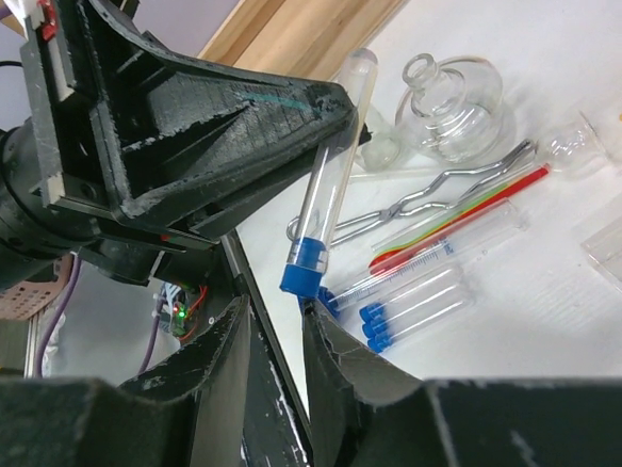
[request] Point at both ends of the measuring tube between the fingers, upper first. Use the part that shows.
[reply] column 371, row 50 and column 294, row 295
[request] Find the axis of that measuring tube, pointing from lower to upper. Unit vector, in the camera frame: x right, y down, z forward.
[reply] (0.30, -0.95, 0.08)
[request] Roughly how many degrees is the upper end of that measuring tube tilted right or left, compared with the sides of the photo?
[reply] 17° right
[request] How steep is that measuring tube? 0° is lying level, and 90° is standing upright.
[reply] 6°
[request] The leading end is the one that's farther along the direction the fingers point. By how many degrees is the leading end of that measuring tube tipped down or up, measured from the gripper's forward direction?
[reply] 39° up
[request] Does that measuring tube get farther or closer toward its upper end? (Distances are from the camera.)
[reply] Farther
